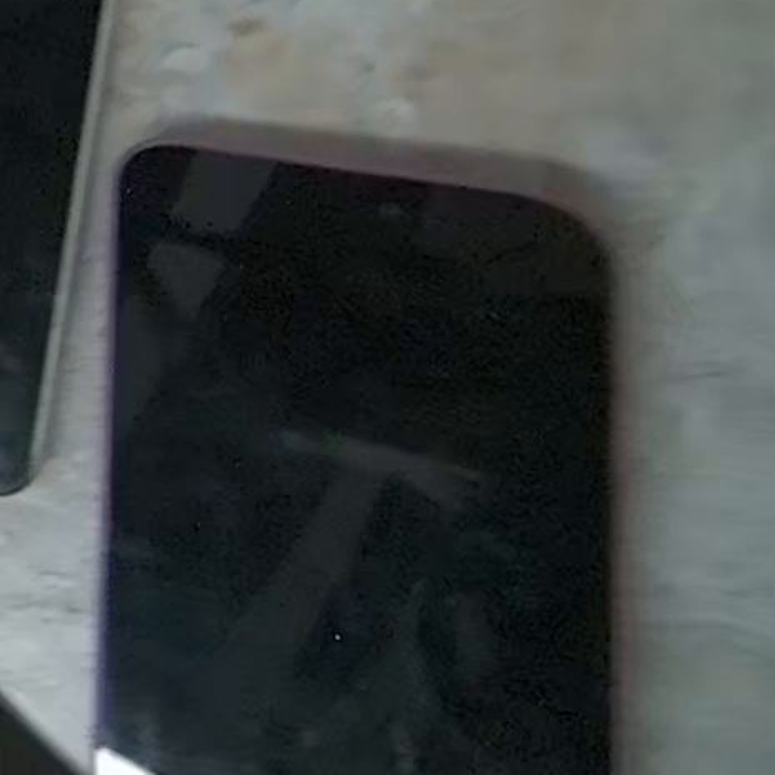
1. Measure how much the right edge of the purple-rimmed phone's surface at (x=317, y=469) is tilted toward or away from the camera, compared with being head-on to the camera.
Toward by 4 deg
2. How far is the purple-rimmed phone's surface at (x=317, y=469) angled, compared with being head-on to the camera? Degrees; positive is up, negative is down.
-10
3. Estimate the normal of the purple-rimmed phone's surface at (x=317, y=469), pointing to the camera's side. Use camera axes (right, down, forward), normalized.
(-0.04, 0.13, -0.99)
